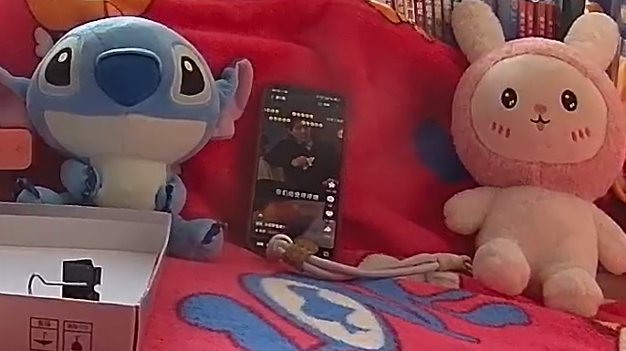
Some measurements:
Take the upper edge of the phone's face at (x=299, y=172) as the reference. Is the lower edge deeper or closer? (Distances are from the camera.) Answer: closer
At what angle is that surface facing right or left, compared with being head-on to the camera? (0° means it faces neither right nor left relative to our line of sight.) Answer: right by 7°
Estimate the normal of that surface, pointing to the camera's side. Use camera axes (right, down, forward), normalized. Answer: [0.13, -0.35, -0.93]
